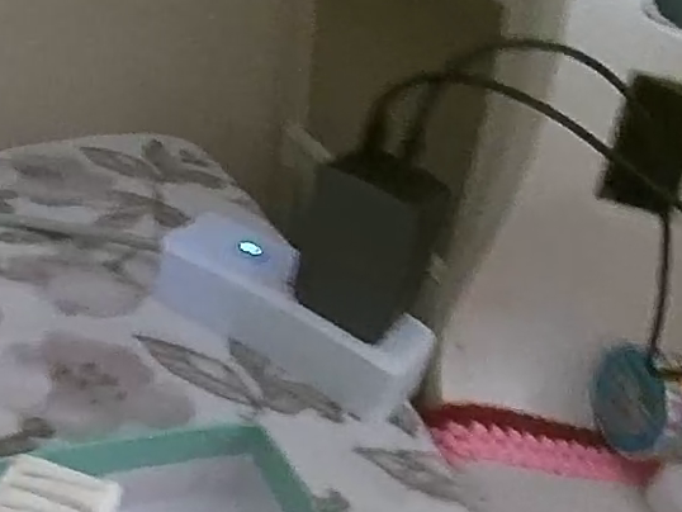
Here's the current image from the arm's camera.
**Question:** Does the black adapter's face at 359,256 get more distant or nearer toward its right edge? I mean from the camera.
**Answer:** Nearer

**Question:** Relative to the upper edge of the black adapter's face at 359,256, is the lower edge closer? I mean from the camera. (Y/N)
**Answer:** N

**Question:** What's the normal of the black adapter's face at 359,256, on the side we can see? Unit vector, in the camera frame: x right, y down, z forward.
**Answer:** x=-0.41, y=0.39, z=-0.83

